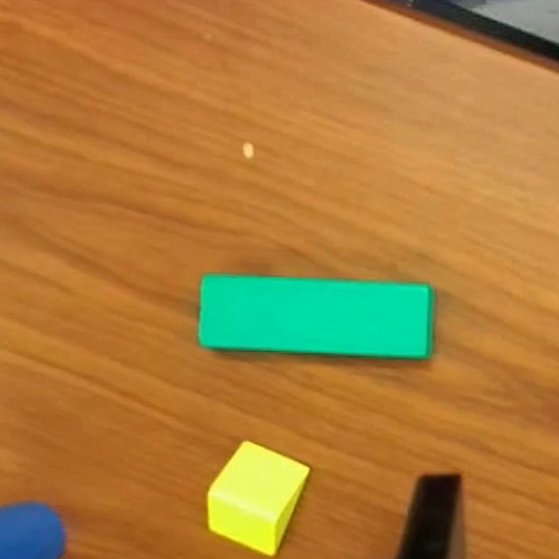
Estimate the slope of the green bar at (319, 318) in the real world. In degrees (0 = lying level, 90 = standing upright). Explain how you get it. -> Ends: right (432, 325); left (200, 310)
Axis, left to right (right, down, forward): (0.94, 0.04, -0.33)
Up: (-0.33, -0.11, -0.94)
Result: 0 degrees.
